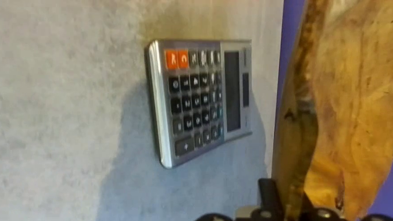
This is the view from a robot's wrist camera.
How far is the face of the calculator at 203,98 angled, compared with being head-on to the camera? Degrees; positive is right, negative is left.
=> 57
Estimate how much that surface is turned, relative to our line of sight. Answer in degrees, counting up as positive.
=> -4
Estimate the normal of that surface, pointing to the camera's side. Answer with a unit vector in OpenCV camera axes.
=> (0.83, 0.06, -0.56)
